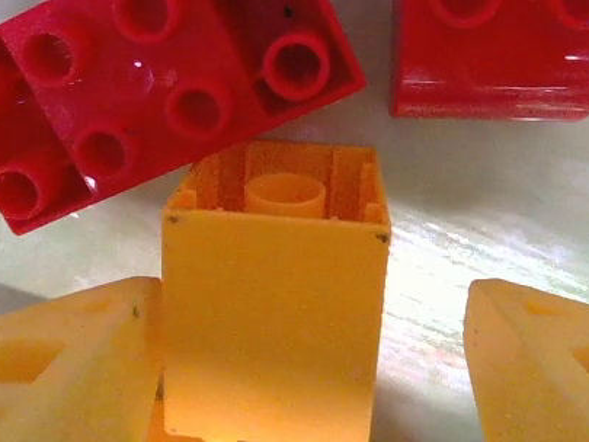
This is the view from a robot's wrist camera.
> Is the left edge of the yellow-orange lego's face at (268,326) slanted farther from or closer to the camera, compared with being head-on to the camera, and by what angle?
Farther by 8°.
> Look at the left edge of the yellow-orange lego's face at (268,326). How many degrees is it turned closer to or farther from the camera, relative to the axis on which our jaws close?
Farther by 2°.
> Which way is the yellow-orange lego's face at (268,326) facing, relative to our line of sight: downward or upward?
Down.
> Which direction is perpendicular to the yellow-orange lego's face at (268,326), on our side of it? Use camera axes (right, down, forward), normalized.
x=-0.08, y=0.40, z=-0.91
